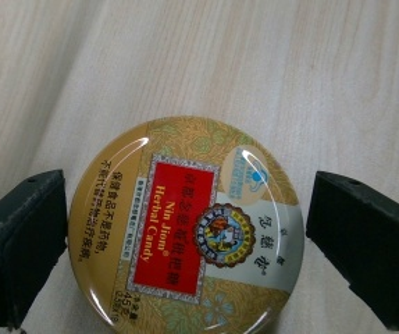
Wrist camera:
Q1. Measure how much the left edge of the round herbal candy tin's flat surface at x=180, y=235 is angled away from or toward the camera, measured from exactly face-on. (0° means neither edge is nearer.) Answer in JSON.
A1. {"direction": "toward", "degrees": 4}

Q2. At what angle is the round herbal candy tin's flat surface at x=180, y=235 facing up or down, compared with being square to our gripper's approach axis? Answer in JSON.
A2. {"direction": "up", "degrees": 30}

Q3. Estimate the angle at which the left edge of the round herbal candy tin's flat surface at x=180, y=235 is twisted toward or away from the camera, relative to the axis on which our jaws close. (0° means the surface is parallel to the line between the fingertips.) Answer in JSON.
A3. {"direction": "none", "degrees": 0}

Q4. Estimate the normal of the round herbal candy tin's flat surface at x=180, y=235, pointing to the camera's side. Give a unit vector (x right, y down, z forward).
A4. [0.13, -0.22, -0.97]

